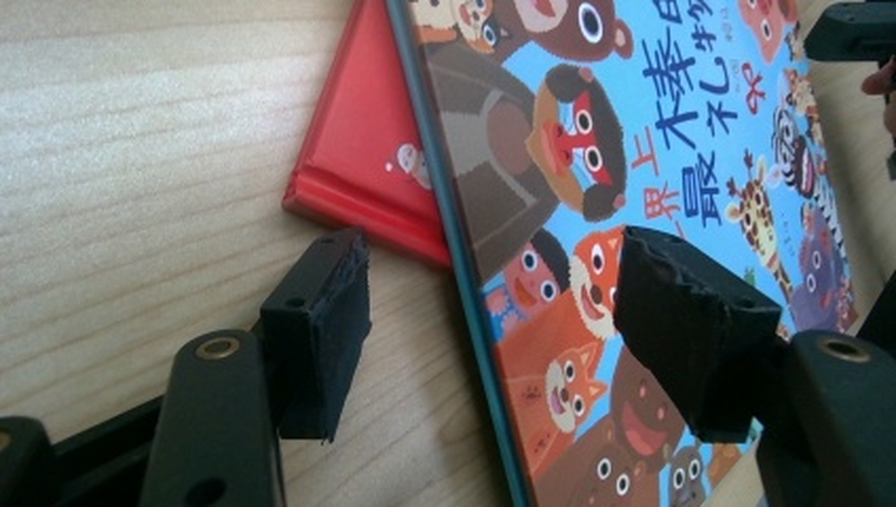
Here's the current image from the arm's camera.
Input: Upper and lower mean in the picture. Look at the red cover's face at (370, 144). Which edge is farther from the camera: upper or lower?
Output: Upper
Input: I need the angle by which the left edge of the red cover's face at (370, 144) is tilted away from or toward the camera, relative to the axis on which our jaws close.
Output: Toward by 33°
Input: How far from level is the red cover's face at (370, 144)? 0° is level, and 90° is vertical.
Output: 1°
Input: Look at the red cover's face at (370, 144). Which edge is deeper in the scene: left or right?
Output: Right
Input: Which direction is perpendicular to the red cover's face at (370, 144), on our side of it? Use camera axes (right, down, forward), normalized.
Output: (0.55, -0.08, -0.83)
